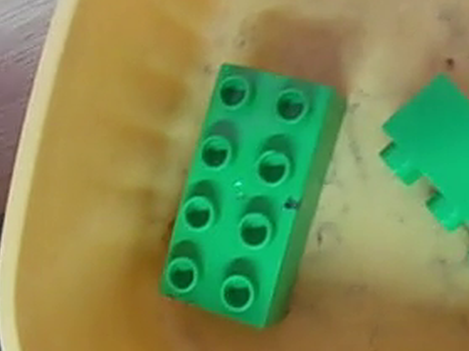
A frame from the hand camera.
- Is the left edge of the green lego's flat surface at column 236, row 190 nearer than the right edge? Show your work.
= Normal (right, down, forward): x=-0.28, y=-0.08, z=-0.96
Result: No
